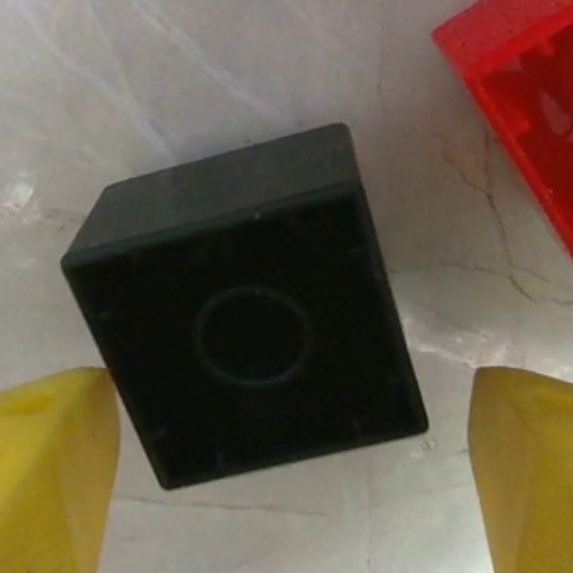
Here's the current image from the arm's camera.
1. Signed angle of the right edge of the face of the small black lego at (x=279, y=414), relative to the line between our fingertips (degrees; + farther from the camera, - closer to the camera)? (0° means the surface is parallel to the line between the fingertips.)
-2
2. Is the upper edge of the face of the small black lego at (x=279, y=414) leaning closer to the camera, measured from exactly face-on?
Yes.
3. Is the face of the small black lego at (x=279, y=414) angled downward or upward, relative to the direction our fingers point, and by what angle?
8 degrees upward.
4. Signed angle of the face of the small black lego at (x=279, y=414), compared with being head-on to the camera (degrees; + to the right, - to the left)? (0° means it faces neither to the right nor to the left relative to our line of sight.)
-3
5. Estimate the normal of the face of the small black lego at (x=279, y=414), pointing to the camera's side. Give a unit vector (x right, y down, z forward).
x=-0.04, y=0.50, z=-0.87
